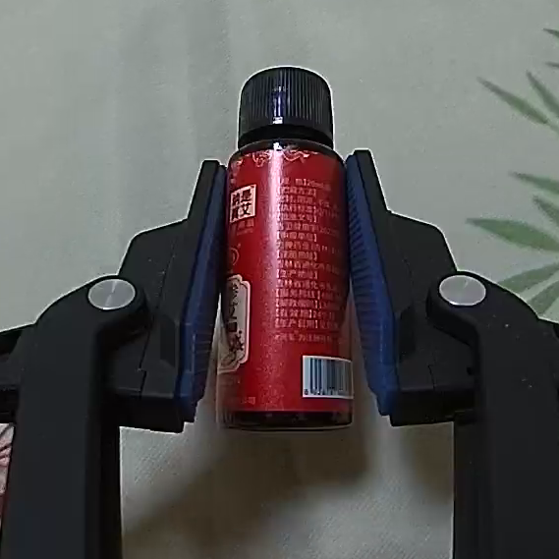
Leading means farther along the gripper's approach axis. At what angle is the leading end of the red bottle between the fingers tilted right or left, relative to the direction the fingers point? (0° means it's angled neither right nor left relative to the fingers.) 1° right
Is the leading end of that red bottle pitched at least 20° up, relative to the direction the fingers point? Yes
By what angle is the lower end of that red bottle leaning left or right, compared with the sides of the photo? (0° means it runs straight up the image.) 1° left
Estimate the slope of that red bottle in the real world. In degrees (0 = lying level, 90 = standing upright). 1°
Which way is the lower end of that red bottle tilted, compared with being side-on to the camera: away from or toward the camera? Toward the camera
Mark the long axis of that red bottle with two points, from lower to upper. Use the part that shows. (282, 428) and (288, 68)
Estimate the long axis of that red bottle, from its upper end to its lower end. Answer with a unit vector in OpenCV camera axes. (-0.02, 0.96, -0.27)
